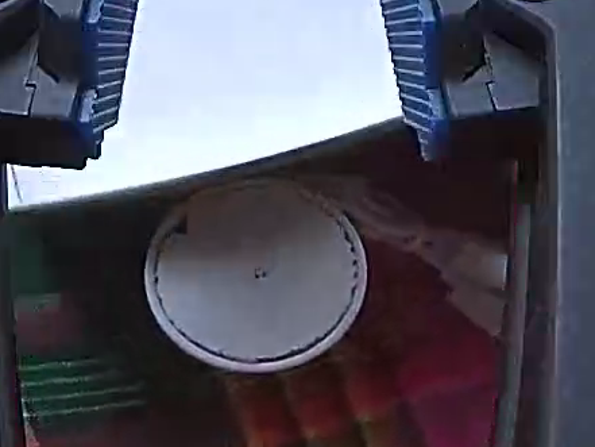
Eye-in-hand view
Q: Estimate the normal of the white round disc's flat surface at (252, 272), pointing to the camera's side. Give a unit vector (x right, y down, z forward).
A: (0.17, -0.01, -0.98)
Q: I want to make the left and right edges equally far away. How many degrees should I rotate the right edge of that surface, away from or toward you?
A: Turn it toward me by 7°
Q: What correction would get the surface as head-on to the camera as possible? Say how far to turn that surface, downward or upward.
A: Turn it up by 3°
